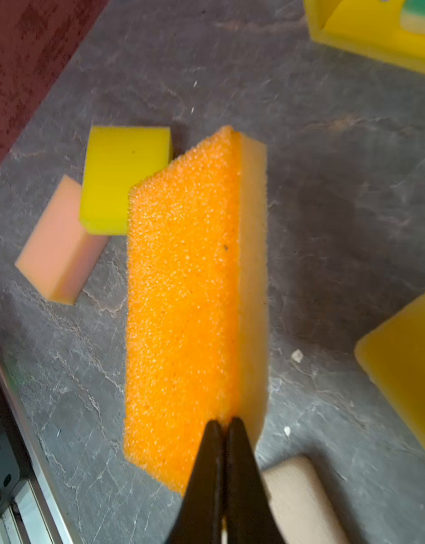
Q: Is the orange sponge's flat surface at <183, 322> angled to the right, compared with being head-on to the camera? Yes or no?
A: no
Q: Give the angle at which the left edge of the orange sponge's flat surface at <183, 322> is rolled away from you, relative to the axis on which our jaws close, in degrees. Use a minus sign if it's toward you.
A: 47
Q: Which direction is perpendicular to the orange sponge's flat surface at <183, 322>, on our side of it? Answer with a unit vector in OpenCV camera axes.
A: [-0.73, -0.08, -0.68]
